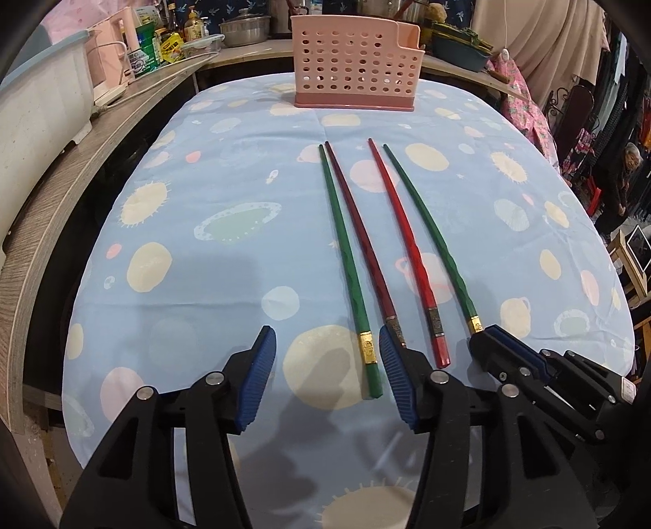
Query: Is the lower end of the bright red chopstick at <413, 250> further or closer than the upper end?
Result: Closer.
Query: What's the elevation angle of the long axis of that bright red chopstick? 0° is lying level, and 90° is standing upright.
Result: 0°.
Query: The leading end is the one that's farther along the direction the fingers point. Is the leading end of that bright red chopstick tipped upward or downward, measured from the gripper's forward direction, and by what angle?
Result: 43° up.
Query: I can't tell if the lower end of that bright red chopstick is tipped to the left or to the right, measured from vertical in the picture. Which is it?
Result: Right.
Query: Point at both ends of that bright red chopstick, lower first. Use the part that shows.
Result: <444, 367> and <368, 138>
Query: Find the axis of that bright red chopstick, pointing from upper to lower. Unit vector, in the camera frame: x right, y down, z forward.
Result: [0.10, 0.85, -0.51]
